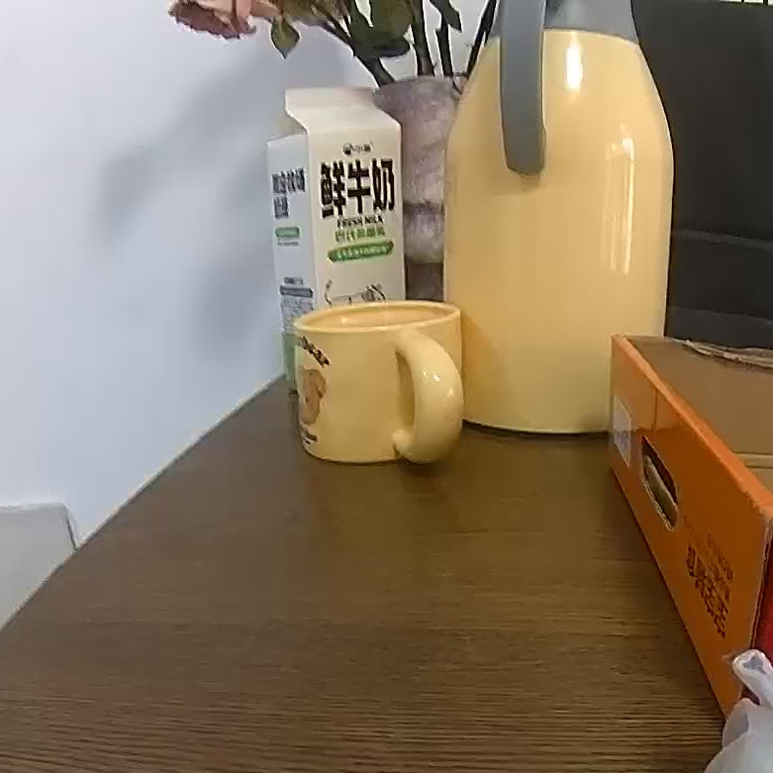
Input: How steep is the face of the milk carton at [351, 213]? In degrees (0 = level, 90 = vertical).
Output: 89 deg.
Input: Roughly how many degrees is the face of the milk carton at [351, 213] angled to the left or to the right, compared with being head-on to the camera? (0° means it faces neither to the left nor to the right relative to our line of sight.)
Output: 27 deg to the right.
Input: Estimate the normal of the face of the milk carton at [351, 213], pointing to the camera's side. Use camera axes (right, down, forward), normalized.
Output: (0.51, 0.16, -0.85)
